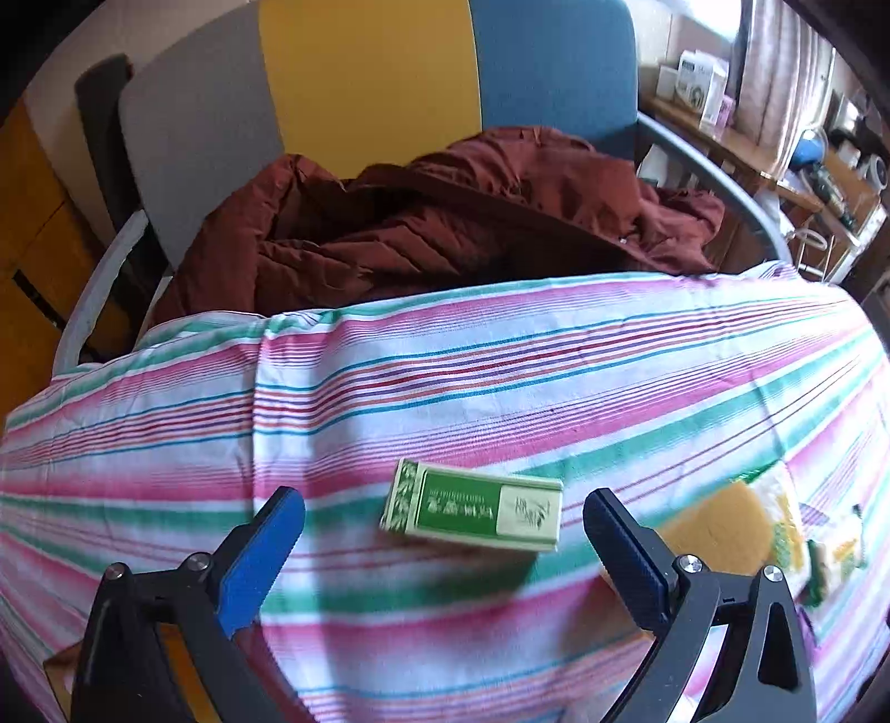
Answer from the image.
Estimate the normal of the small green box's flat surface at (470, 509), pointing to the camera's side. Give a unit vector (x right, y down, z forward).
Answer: (-0.01, -0.53, -0.85)
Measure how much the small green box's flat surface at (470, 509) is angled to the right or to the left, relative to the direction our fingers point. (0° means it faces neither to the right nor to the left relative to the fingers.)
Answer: To the left by 3°
